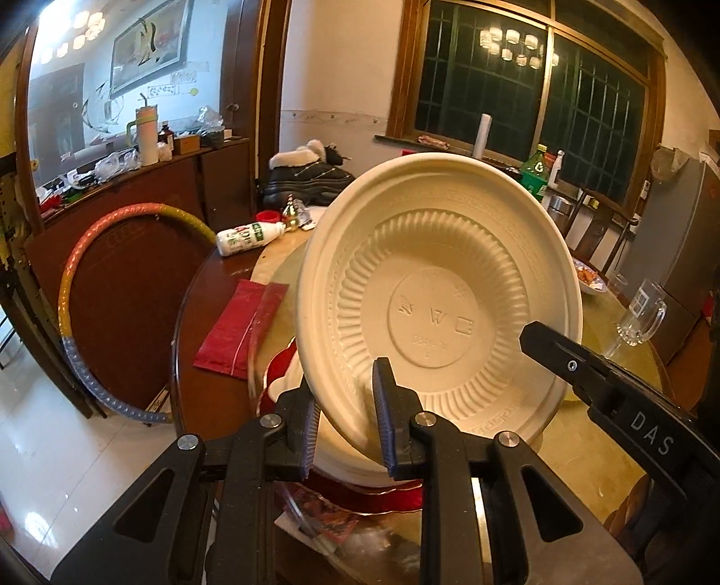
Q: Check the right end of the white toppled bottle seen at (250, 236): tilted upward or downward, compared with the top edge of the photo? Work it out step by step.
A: Ends: right (285, 228); left (216, 245)
Result: Upward.
